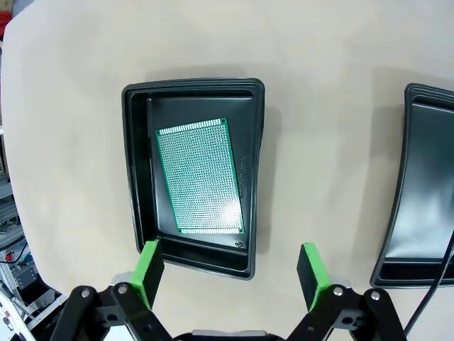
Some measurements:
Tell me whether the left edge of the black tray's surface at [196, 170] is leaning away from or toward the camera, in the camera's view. away from the camera
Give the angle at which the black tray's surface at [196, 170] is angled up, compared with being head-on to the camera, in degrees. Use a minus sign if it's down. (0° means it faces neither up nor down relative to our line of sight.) -16
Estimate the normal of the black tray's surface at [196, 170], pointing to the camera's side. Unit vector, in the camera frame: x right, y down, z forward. (-0.29, 0.25, -0.93)
